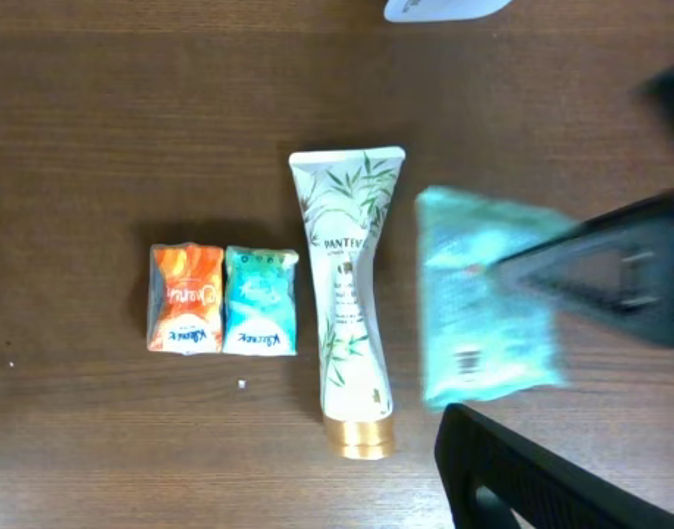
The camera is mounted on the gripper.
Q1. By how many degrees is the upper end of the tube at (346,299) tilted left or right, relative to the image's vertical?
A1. left by 4 deg

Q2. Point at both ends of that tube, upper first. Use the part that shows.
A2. (334,148) and (359,459)

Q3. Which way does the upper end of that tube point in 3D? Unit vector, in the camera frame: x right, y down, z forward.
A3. x=-0.08, y=-1.00, z=0.00

